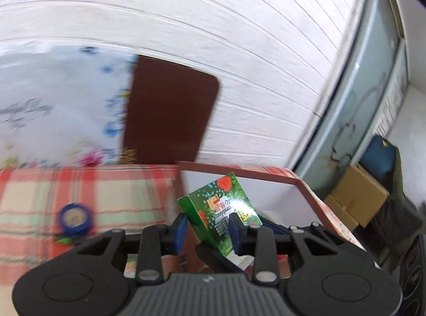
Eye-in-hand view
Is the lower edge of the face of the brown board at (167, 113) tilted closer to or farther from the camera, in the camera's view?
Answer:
Farther
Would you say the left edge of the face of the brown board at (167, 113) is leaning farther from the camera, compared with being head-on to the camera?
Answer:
No
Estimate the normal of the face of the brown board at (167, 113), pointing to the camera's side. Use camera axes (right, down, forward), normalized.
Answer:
x=0.50, y=0.51, z=-0.70
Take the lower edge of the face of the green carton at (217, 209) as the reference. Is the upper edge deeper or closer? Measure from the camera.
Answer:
Deeper
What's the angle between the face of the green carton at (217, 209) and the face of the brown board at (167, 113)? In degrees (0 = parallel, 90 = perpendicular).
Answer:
55 degrees
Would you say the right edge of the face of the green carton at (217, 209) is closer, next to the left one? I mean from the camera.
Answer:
No
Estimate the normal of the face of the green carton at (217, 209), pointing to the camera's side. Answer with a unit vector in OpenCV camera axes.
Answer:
x=0.51, y=-0.41, z=-0.76
